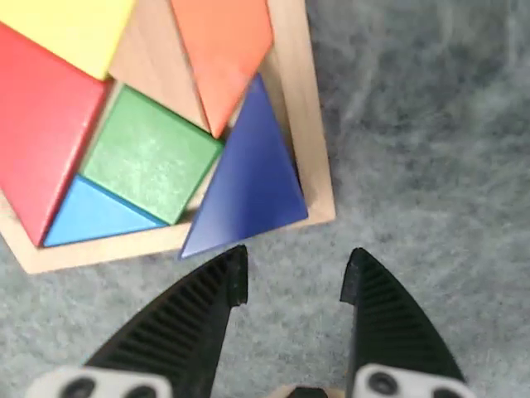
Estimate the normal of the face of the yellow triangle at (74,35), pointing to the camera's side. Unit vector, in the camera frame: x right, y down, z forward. x=0.00, y=0.43, z=-0.90
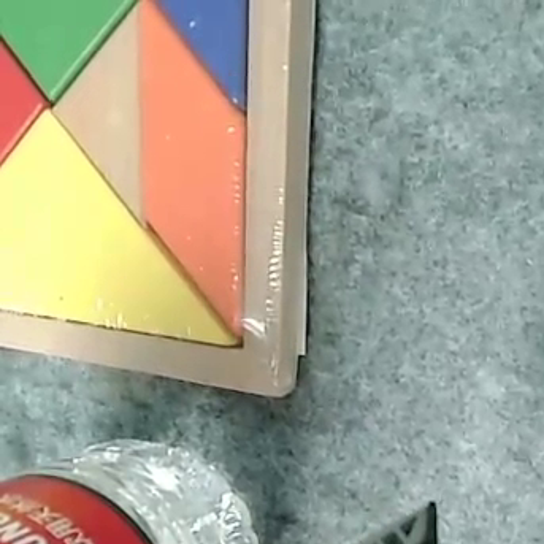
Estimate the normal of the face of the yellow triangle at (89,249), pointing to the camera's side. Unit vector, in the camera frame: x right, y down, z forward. x=-0.50, y=0.11, z=-0.86
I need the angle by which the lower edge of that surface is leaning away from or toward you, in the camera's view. 8° away from me
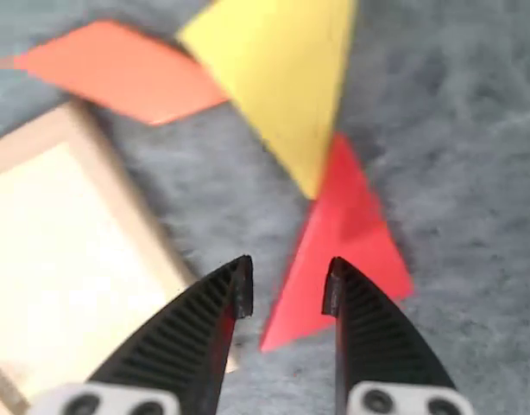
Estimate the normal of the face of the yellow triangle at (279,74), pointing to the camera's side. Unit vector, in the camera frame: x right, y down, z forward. x=0.18, y=0.42, z=-0.89
